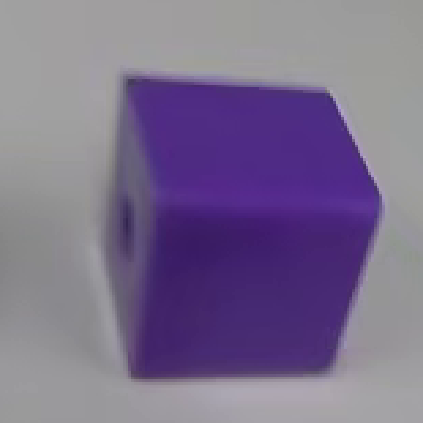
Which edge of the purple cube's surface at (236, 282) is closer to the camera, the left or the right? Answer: left
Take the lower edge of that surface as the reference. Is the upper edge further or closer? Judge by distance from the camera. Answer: closer
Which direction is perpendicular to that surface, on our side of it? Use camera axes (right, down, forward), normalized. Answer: [0.20, 0.48, -0.85]
